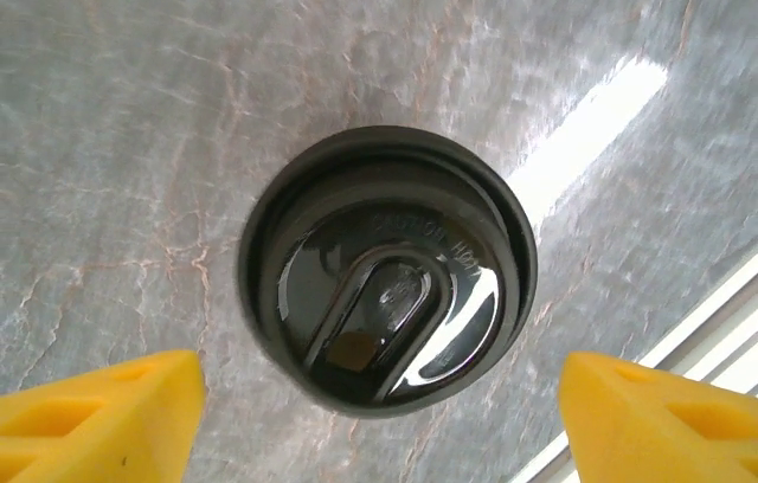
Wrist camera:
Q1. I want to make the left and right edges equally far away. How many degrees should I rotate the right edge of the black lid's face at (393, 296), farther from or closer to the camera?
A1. Turn it 5° closer to the camera.

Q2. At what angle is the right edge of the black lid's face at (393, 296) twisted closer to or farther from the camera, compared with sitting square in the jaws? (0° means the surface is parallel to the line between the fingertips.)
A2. 3° farther.

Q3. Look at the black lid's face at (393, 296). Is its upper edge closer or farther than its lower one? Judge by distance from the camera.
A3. Closer.

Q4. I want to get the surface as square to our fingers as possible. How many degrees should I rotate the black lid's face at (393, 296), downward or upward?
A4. Turn it 8° down.

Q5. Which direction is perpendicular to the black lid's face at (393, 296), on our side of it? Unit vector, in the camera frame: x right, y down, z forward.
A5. x=0.05, y=0.38, z=-0.92

